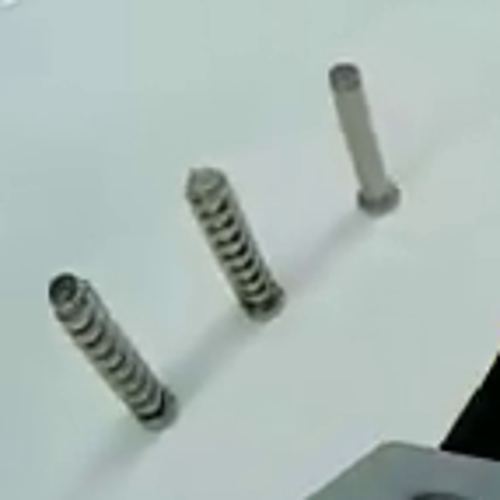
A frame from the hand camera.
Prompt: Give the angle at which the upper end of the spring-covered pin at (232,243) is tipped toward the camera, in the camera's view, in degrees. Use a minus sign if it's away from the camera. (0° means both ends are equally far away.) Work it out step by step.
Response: Ends: upper (198,167); lower (270,316)
Axis, lower to upper (right, down, forward): (-0.30, -0.66, -0.69)
Result: 43

